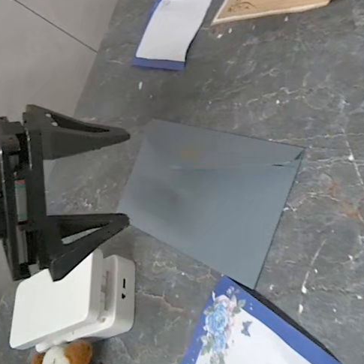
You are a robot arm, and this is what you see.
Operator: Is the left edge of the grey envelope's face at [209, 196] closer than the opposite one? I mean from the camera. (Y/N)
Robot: N
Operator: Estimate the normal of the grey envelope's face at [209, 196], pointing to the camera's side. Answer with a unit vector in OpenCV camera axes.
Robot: (-0.72, -0.32, -0.62)
